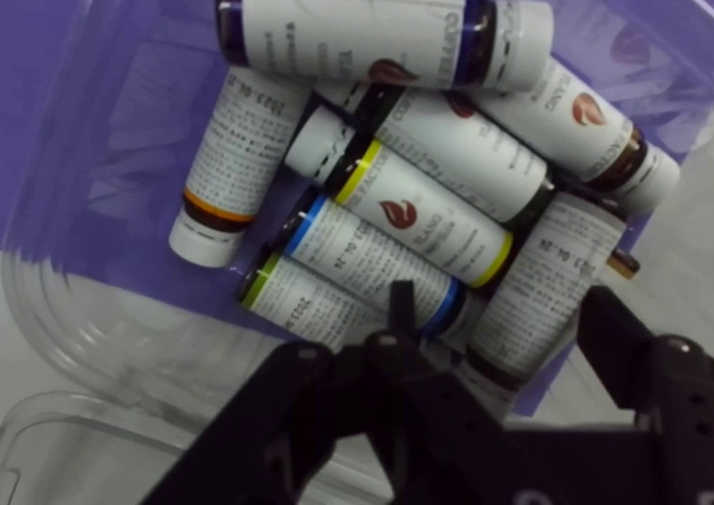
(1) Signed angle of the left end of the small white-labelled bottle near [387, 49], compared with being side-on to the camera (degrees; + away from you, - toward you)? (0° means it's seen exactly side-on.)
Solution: -3
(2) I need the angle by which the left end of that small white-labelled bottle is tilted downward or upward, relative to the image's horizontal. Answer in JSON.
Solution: {"direction": "up", "degrees": 3}
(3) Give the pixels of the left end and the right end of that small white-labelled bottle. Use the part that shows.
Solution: [218, 42] and [550, 56]
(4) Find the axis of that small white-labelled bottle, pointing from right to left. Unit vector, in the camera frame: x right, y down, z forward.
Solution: [-1.00, -0.01, 0.00]
